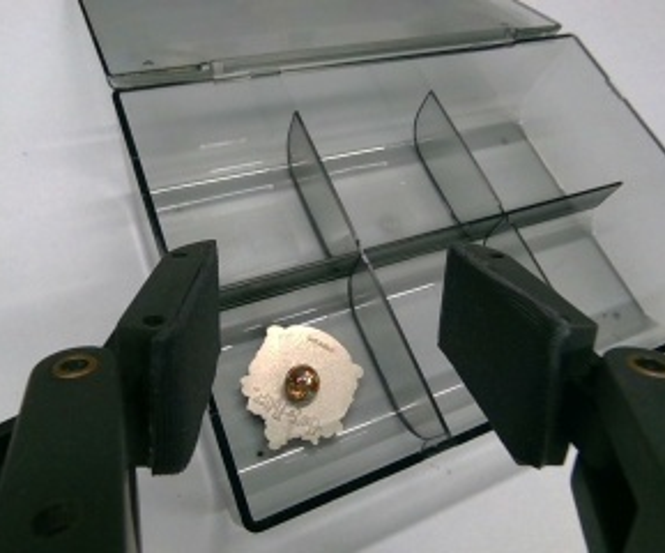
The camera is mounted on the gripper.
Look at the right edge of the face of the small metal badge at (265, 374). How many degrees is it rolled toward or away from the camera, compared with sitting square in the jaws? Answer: 12 deg away from the camera
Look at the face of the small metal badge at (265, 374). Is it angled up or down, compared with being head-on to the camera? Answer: up
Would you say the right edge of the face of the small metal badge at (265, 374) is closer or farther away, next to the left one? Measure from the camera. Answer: farther away
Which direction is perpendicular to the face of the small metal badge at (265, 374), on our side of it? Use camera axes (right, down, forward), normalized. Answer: (0.26, -0.46, -0.85)
